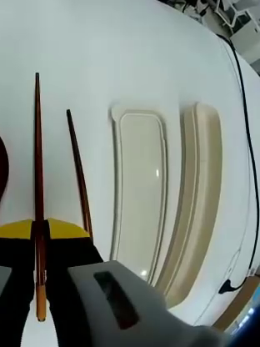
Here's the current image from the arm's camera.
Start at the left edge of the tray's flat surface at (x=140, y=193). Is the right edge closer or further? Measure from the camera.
Further.
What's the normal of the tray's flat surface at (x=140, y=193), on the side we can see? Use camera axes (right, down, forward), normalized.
[0.48, 0.03, -0.88]
